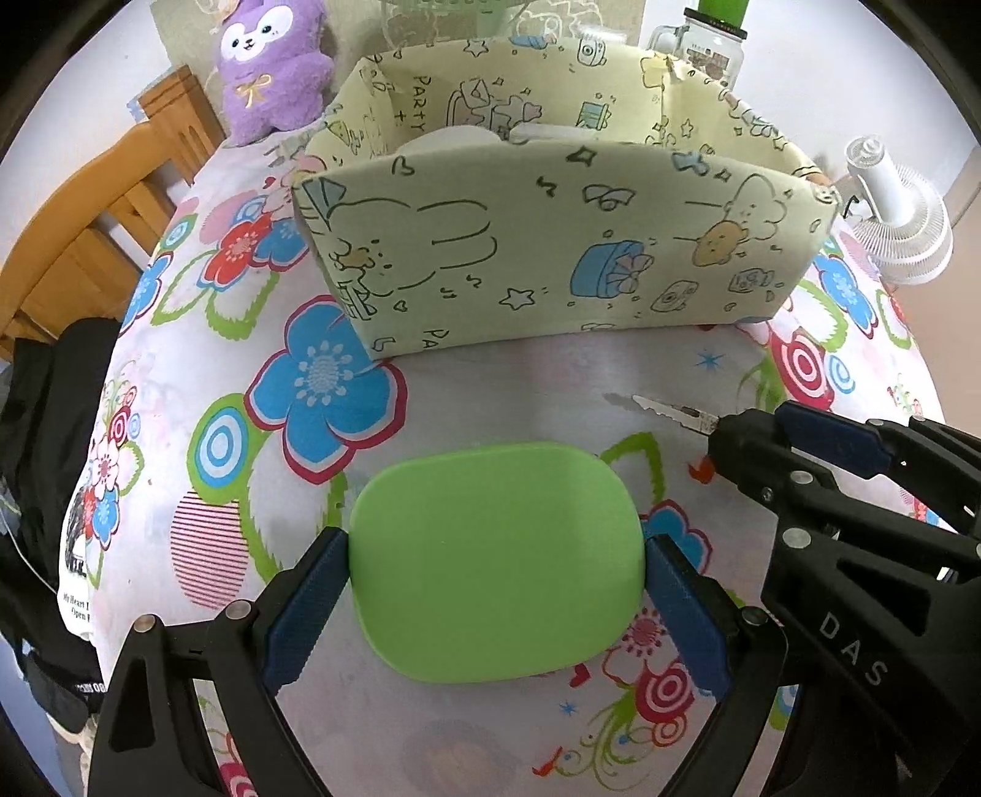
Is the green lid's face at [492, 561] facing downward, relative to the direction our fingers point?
No
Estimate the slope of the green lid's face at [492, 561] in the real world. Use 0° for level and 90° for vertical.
3°
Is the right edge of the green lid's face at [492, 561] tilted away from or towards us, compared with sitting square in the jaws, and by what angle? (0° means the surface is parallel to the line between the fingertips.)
Towards by 1°
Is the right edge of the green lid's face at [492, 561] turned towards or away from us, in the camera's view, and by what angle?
0°
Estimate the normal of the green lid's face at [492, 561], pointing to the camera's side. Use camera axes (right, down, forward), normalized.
x=-0.01, y=-0.34, z=-0.94
